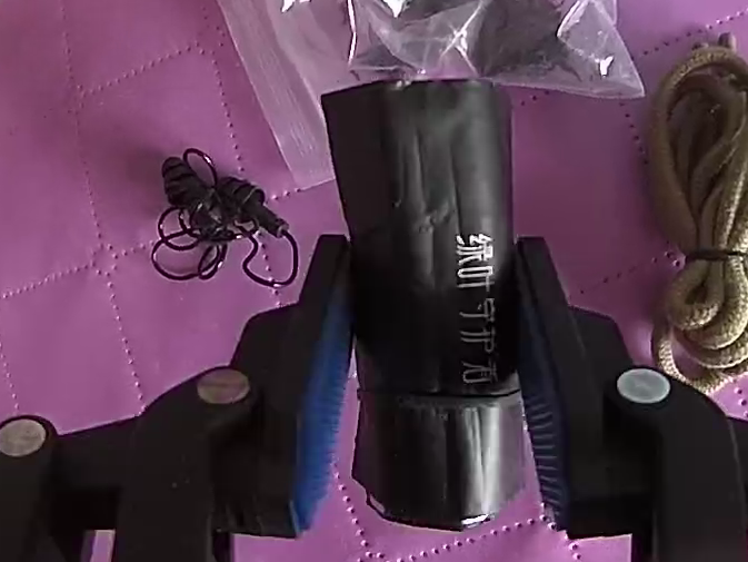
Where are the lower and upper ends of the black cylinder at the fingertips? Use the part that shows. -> (445, 530) and (423, 80)
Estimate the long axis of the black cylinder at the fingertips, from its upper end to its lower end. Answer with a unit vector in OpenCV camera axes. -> (0.05, 0.98, 0.20)
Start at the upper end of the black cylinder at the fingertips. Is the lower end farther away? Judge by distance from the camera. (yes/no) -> yes
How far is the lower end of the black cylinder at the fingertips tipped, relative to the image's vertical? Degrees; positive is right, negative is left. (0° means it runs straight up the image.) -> 3
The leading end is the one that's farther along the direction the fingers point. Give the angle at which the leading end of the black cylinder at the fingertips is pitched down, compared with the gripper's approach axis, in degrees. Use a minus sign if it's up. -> -70
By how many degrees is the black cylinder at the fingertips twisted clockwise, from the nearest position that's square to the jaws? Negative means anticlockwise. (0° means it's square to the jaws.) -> -3
